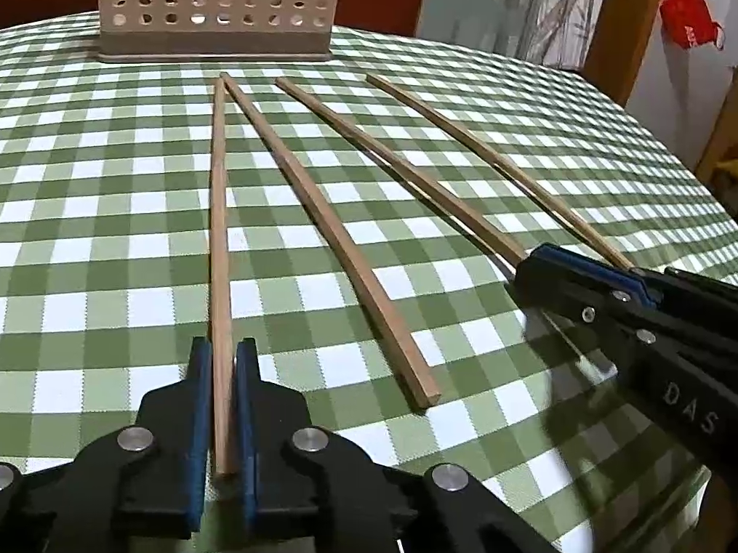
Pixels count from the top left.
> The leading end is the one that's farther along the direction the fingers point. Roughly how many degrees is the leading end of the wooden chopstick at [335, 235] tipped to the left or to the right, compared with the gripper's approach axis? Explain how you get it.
Ends: upper [224, 73]; lower [435, 403]
Axis, lower to upper (right, down, forward): x=-0.45, y=-0.71, z=0.54
Fingers: x=-0.31, y=-0.34, z=0.89
Result: 16 deg left
